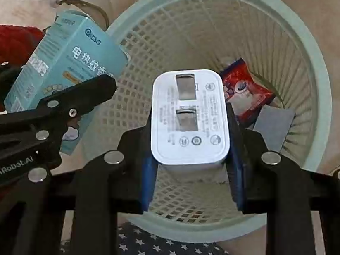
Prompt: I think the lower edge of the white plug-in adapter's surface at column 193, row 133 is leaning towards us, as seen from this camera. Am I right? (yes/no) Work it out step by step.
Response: Normal (right, down, forward): [-0.08, -0.30, -0.95]
Result: Yes.

